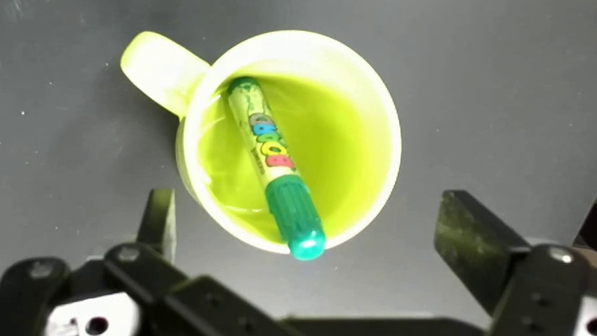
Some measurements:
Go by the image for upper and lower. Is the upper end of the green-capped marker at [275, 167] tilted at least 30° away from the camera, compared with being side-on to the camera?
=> Yes.
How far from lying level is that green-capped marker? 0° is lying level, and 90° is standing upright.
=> 50°.
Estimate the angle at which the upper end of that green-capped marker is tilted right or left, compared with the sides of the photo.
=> Left by 22°.
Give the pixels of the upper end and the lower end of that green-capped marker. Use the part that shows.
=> [238, 77] and [313, 259]
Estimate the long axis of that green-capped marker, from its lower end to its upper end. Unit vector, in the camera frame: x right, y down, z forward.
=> x=-0.30, y=-0.65, z=0.70
